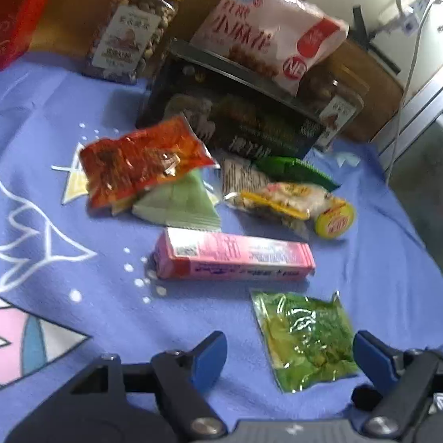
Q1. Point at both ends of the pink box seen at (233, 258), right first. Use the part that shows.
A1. (315, 263) and (152, 253)

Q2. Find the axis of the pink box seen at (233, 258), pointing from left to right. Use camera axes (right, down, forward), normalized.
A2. x=0.86, y=0.13, z=0.49

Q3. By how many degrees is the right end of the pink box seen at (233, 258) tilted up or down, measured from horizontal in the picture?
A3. down by 4 degrees

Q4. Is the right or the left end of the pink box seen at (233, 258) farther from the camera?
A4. right

